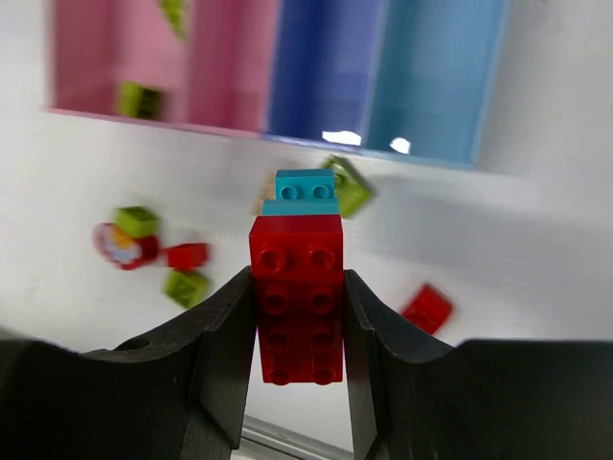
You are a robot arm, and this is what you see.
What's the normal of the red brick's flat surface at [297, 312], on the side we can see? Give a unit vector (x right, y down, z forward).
[-0.05, 0.35, -0.93]
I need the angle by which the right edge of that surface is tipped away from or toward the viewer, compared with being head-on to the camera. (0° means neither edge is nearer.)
5° toward the viewer
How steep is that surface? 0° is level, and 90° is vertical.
20°
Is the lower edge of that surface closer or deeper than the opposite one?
Deeper
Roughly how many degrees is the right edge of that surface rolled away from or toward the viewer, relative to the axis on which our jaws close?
1° toward the viewer
